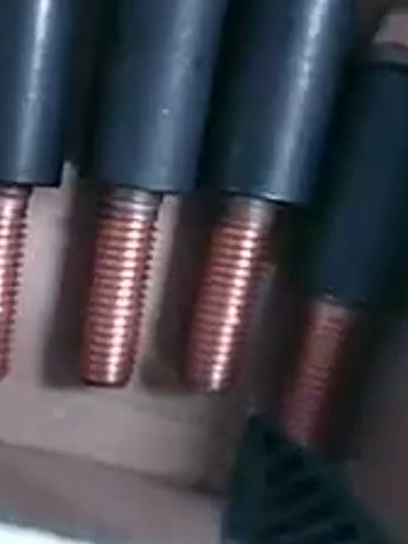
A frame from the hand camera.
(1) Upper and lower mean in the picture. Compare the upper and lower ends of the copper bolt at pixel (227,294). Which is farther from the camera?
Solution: lower
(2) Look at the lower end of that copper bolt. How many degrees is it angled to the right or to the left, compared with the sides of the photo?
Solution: 13° left
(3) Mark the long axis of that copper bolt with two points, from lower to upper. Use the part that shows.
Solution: (204,391) and (250,197)
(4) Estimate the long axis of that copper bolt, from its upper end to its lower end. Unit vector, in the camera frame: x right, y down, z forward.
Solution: [-0.22, 0.97, 0.14]
